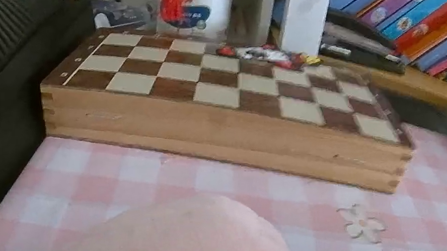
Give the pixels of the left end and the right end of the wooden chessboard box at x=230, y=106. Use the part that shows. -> x=42, y=75 and x=412, y=154
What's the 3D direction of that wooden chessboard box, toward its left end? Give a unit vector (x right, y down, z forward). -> x=-0.98, y=-0.20, z=0.01
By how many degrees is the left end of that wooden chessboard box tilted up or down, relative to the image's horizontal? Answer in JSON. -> {"direction": "up", "degrees": 12}
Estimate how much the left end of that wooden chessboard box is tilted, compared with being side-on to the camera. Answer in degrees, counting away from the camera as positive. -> 0
